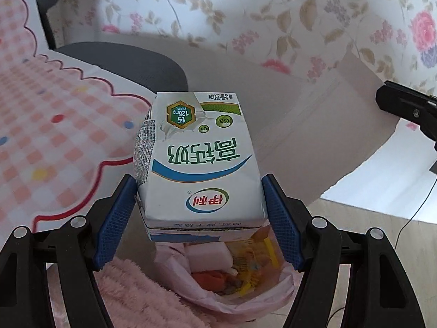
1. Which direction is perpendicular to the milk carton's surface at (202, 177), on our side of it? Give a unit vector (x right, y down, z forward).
x=0.10, y=-0.65, z=-0.75
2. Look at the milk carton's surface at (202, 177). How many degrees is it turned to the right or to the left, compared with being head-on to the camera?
right by 4 deg
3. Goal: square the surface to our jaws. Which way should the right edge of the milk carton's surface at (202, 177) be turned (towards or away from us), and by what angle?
turn it towards us by 1 deg
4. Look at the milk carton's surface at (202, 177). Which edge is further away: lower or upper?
upper
